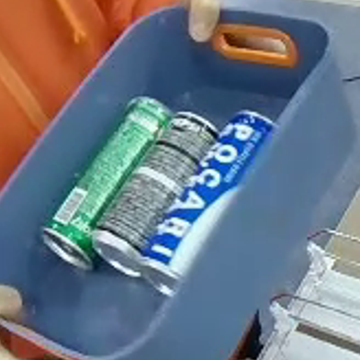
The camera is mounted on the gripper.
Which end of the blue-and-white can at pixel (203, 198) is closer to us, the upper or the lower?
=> The lower end
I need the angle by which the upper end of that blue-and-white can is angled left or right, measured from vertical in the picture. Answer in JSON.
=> {"direction": "right", "degrees": 33}
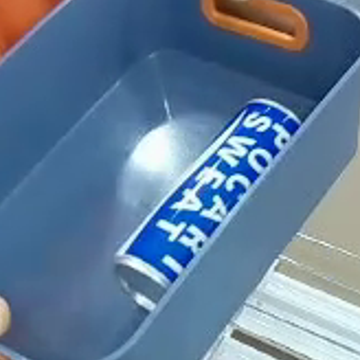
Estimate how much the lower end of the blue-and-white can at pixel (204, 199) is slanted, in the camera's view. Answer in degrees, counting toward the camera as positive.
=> 28
